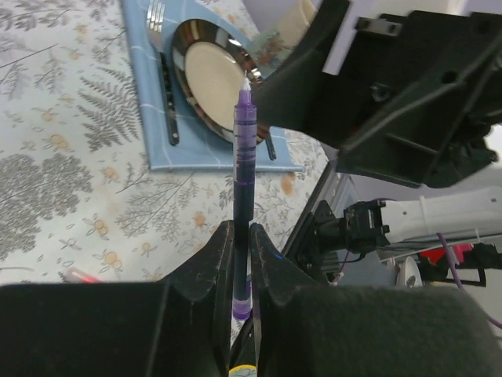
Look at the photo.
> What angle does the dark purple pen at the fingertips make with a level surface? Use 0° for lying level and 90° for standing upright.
28 degrees.
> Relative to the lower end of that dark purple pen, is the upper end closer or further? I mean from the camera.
Closer.
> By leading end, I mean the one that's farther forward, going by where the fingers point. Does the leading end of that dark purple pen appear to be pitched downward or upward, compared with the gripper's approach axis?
Upward.
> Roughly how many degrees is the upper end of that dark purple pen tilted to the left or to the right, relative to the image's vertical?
2 degrees to the right.
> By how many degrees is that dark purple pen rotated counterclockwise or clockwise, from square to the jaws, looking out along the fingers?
2 degrees clockwise.
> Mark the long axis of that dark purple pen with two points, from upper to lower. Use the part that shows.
(248, 74) and (239, 320)
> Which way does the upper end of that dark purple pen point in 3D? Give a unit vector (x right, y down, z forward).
x=0.04, y=-0.95, z=-0.32
